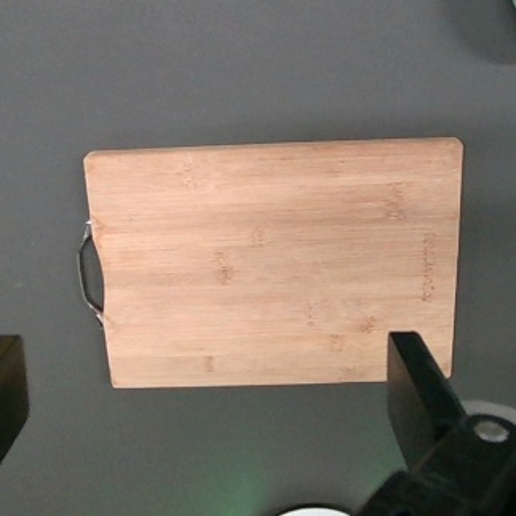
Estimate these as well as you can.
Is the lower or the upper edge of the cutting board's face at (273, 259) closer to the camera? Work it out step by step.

Normal (right, down, forward): (-0.01, 0.44, -0.90)
Result: the upper edge

